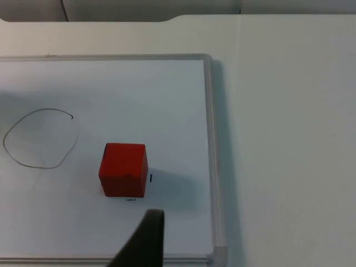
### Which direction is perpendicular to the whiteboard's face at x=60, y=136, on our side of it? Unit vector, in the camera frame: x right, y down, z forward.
x=-0.02, y=-0.67, z=-0.74

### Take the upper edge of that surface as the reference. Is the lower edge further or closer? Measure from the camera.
Closer.

